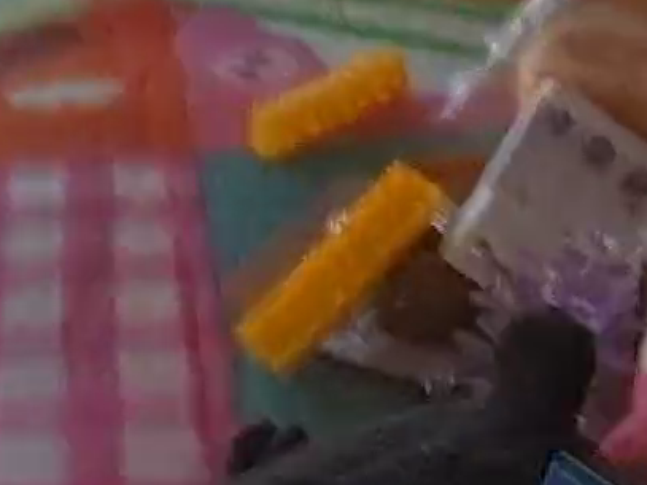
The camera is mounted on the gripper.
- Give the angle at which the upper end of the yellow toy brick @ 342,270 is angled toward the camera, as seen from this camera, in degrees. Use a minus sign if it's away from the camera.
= -17
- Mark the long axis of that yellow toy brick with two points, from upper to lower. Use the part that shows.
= 429,178 and 254,360
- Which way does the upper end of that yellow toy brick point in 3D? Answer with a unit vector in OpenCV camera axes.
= [0.67, -0.68, 0.30]
